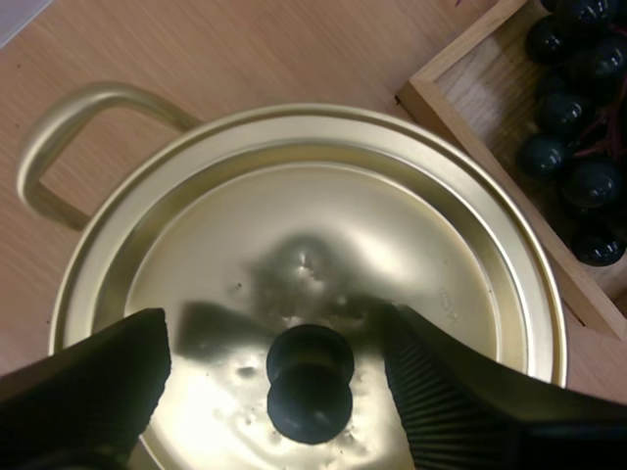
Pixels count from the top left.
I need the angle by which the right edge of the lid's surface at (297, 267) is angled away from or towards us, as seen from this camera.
3 degrees towards
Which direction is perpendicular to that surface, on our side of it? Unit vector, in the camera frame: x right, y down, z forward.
x=-0.02, y=0.05, z=-1.00
